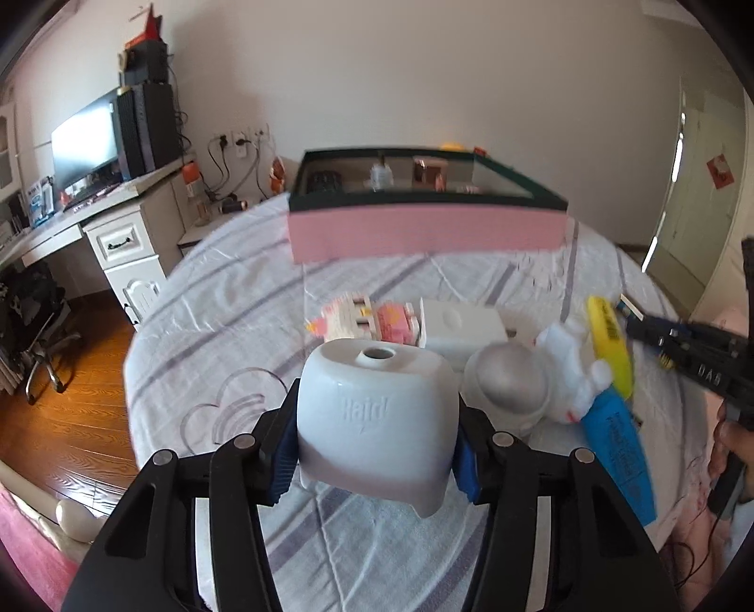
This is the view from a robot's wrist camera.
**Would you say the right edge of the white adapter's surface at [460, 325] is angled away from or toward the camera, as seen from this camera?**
Away

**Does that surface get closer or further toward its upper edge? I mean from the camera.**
Further

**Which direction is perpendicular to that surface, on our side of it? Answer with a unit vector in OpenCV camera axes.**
x=0.08, y=-0.77, z=-0.64

